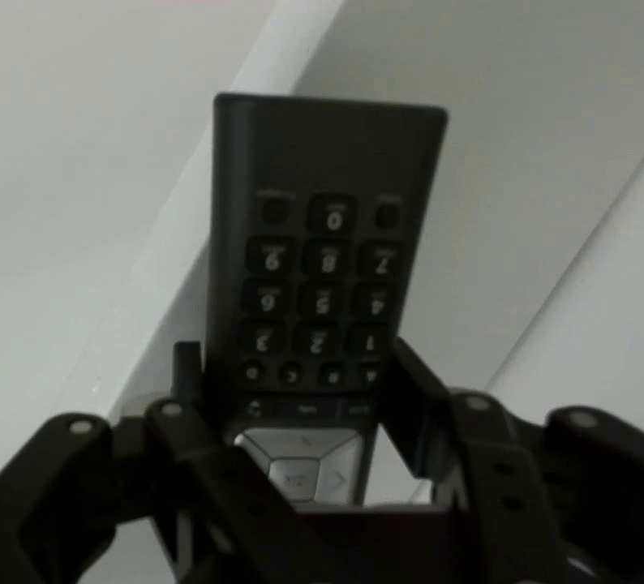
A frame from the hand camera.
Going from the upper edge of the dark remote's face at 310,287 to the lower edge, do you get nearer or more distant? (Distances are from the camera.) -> More distant.
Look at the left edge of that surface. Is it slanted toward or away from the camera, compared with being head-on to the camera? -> Toward.
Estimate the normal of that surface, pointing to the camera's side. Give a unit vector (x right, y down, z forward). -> (0.30, 0.31, -0.90)
